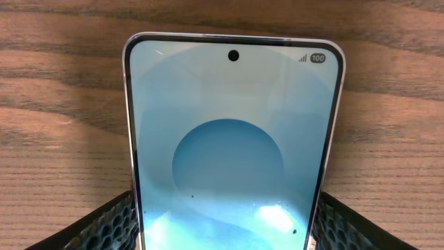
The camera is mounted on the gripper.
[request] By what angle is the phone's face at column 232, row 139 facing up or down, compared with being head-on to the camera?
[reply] Down by 21 degrees
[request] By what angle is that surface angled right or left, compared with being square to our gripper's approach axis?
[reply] Left by 1 degree
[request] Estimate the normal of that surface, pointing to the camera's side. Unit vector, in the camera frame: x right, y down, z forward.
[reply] x=-0.03, y=0.30, z=-0.95
